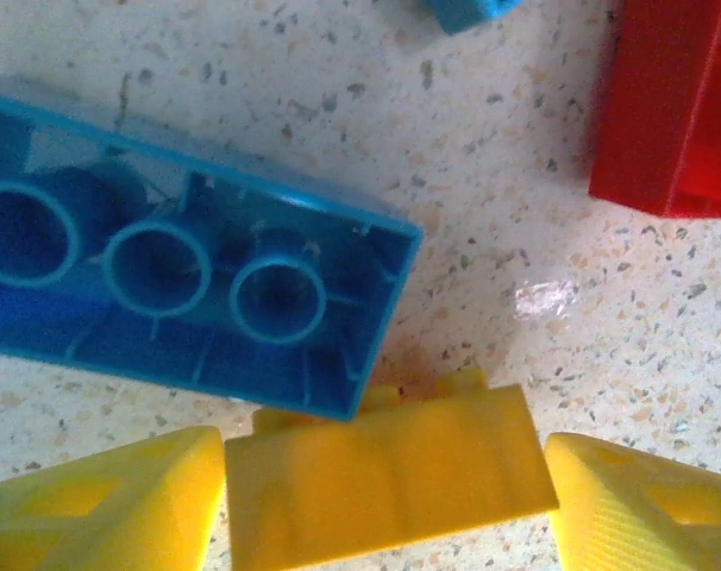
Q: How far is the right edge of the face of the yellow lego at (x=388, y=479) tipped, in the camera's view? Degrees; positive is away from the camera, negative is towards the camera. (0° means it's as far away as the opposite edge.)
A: 3
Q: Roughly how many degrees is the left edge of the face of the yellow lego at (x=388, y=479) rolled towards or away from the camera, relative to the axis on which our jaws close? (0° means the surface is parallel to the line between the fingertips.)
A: towards the camera by 2 degrees
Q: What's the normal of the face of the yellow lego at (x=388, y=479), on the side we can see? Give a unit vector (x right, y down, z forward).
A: [-0.01, -0.41, -0.91]
